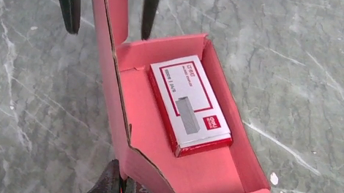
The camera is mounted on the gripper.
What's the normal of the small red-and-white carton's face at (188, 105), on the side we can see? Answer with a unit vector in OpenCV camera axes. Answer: [0.09, -0.54, -0.84]
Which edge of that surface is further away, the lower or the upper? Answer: Upper
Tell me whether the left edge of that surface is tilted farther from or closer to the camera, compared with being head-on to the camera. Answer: Closer
